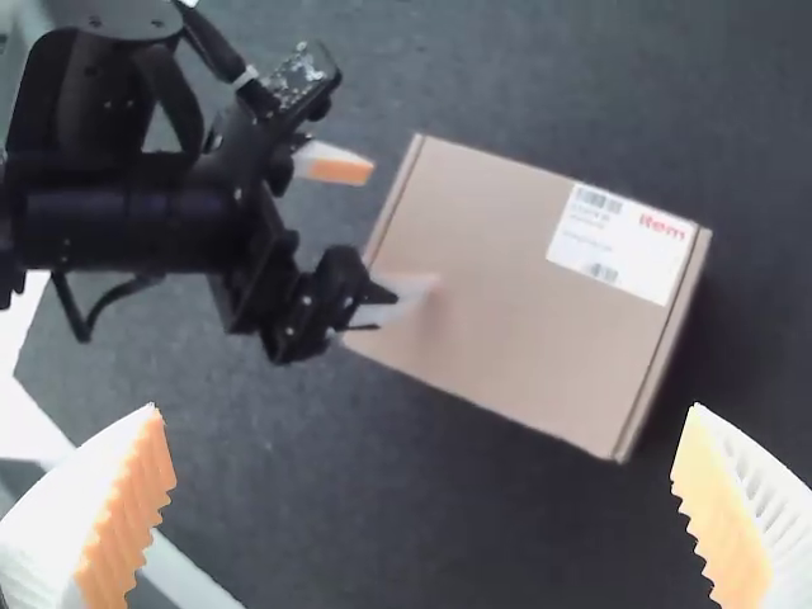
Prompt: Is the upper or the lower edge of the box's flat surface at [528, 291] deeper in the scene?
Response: the upper edge

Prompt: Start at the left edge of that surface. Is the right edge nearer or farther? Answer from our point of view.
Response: nearer

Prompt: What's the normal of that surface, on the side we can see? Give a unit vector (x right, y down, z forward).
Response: x=-0.41, y=-0.16, z=-0.90

